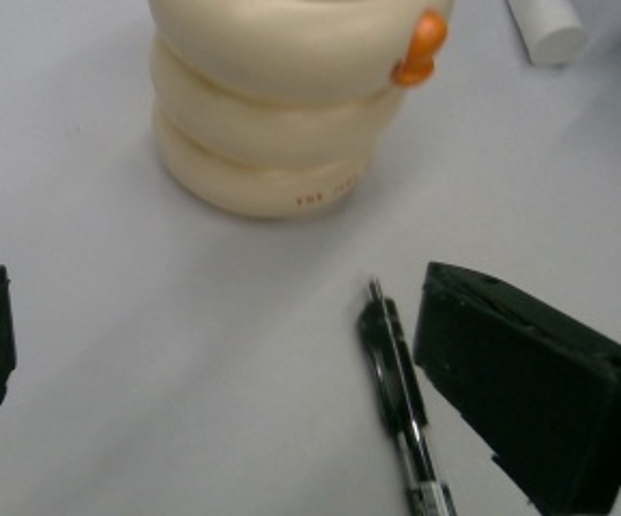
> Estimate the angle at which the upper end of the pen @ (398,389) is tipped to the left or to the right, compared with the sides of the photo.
15° to the left
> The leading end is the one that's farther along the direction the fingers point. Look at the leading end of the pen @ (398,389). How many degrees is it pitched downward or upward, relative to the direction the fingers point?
44° upward
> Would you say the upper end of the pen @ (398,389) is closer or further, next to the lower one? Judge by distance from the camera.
further
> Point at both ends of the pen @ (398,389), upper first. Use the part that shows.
(369,281) and (432,515)
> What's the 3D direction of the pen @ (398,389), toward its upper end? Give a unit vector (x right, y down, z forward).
(-0.18, -0.88, 0.44)
